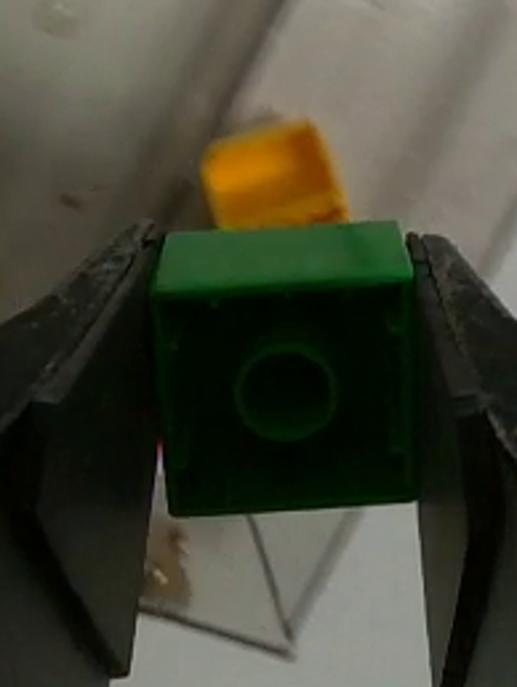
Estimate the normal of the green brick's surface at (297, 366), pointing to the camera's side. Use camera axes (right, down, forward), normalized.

[-0.05, 0.44, -0.90]

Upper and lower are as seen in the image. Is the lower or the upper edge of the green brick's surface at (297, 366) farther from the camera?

Lower

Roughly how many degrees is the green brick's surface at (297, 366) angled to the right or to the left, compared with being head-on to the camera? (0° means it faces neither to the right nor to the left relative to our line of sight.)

Left by 1°

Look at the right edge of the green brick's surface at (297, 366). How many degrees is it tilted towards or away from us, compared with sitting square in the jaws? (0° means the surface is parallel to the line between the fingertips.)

Away by 1°

